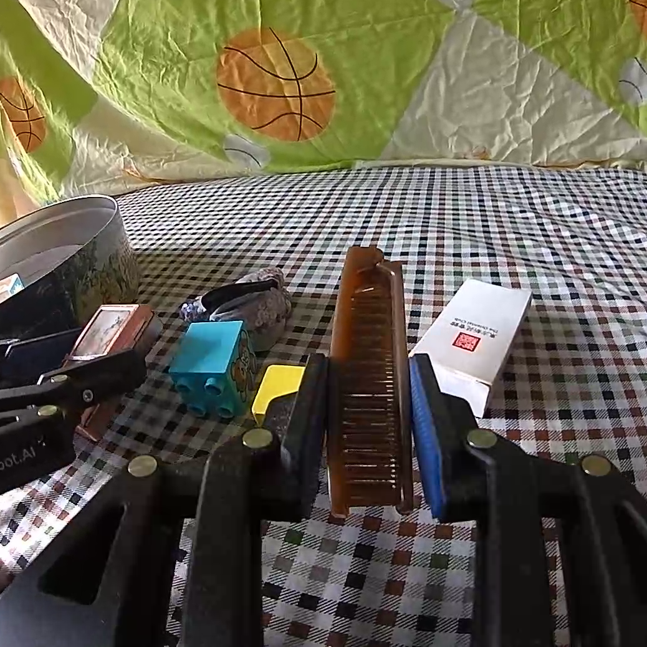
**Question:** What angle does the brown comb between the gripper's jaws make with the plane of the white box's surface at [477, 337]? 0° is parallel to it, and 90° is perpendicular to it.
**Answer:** 18°.

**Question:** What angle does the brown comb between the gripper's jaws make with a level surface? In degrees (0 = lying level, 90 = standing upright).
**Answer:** 18°.

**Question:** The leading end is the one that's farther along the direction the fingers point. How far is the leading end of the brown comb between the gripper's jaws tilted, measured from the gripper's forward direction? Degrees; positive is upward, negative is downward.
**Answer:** 34

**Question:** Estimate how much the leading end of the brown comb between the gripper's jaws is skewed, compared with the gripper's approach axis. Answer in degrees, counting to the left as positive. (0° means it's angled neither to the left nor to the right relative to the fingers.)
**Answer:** -1

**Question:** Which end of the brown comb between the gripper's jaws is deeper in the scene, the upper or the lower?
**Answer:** The upper end.

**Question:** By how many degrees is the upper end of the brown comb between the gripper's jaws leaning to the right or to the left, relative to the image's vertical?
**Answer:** To the right by 1°.

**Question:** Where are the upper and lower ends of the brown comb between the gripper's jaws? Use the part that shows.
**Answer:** [371, 246] and [368, 517]

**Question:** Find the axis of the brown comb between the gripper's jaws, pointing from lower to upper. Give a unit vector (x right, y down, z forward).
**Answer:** [0.08, -0.84, 0.54]

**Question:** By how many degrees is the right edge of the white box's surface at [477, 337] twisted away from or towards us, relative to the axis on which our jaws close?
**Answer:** Towards us by 5°.

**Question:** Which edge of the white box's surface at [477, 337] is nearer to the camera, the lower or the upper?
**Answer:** The lower edge.

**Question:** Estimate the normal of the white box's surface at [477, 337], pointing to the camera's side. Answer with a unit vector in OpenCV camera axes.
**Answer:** [-0.14, -0.77, -0.62]

